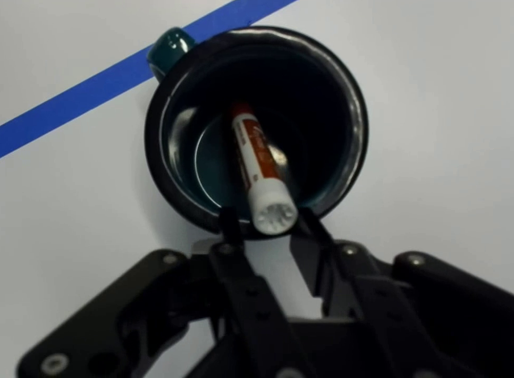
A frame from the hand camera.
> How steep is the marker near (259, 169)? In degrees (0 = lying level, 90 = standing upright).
44 degrees
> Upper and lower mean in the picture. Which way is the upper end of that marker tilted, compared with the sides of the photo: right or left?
Left
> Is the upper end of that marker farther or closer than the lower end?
Farther
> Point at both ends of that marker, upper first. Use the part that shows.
(237, 103) and (281, 234)
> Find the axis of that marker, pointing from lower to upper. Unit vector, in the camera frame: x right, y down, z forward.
(-0.18, -0.62, 0.77)
